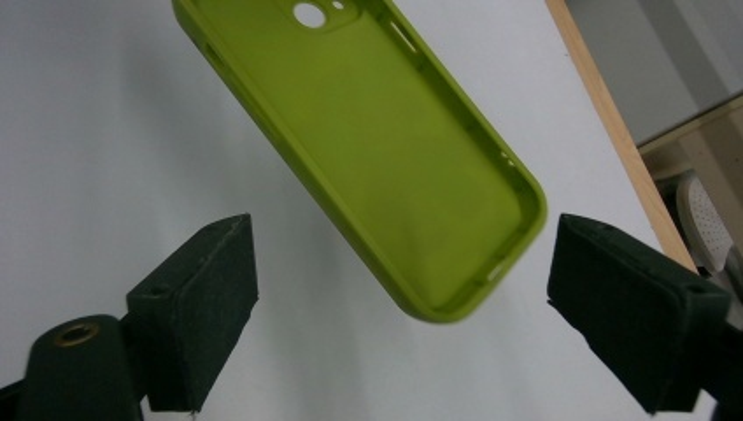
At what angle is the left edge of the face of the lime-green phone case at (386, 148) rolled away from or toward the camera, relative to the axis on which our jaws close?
Toward by 15 deg.
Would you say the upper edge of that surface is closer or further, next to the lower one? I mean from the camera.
Further.
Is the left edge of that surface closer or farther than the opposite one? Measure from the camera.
Closer.
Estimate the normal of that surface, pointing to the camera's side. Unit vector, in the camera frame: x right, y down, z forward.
(0.27, -0.28, -0.92)
